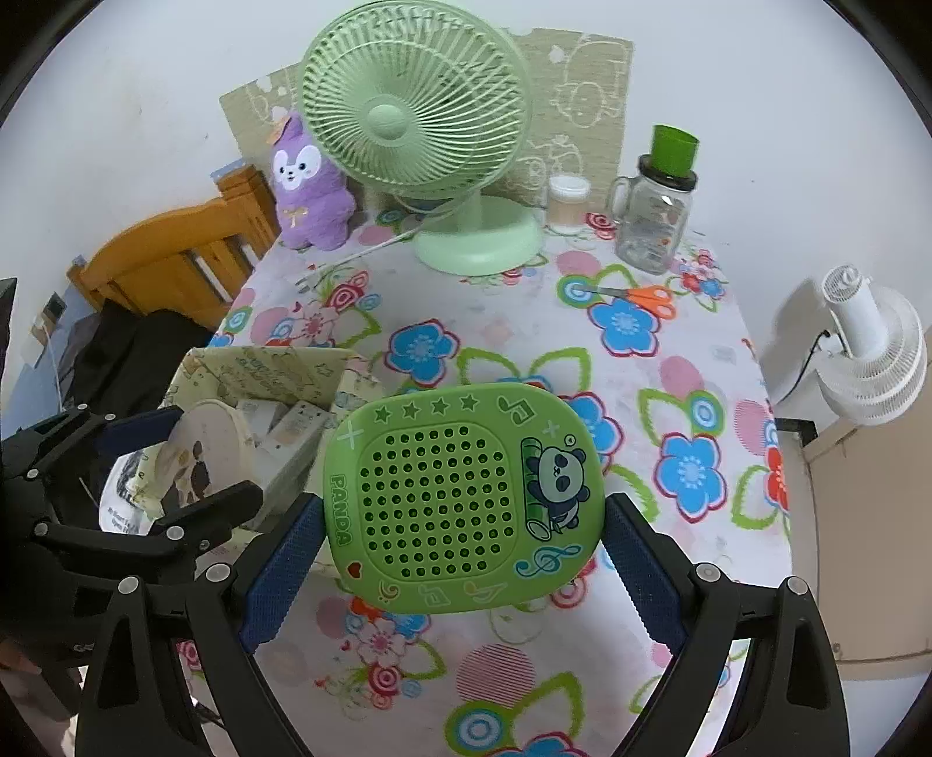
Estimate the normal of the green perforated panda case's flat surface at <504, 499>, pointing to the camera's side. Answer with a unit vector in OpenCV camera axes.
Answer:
[-0.03, -0.30, -0.95]
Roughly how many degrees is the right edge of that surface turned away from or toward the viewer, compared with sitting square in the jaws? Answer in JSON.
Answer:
{"direction": "toward", "degrees": 2}
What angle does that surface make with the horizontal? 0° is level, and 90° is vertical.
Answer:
15°
